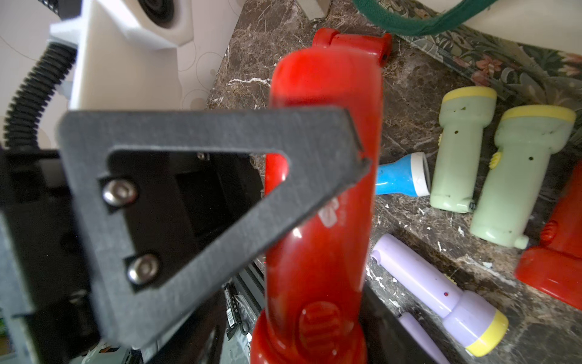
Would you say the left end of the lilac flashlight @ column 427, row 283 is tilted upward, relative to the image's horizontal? yes
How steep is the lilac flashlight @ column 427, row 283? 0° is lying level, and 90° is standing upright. 5 degrees
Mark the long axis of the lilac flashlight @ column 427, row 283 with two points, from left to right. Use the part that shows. column 377, row 241 and column 499, row 342
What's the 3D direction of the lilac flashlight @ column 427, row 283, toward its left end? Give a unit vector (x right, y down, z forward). x=-0.60, y=-0.50, z=0.63
